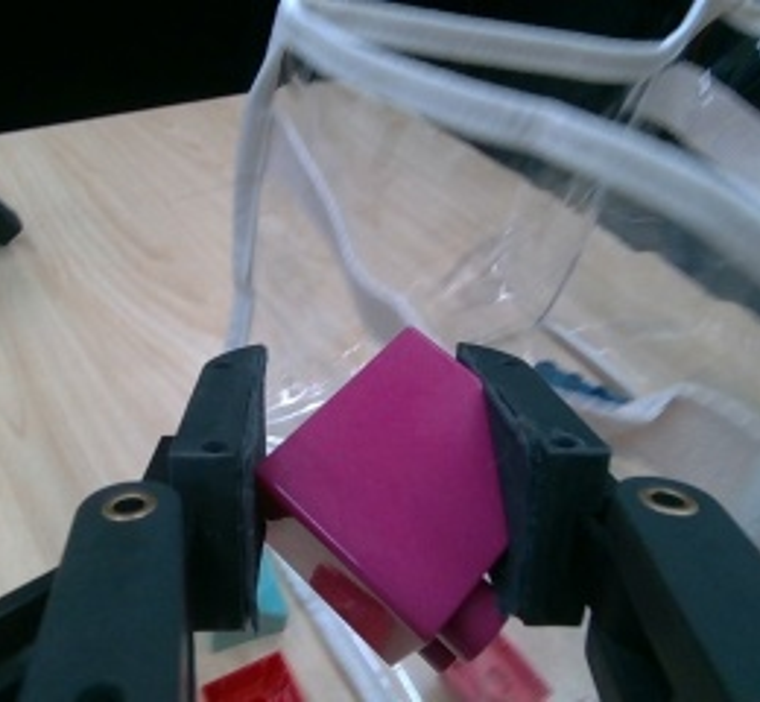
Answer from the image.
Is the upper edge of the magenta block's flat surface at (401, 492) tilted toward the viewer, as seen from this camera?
No

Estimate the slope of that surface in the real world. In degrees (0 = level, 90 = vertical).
21°

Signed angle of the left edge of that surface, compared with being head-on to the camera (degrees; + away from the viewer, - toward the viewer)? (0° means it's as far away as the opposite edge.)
-9

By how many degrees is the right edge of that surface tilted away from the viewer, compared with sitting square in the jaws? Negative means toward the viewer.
0

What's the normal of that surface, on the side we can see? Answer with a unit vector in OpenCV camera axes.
[0.11, -0.45, -0.89]

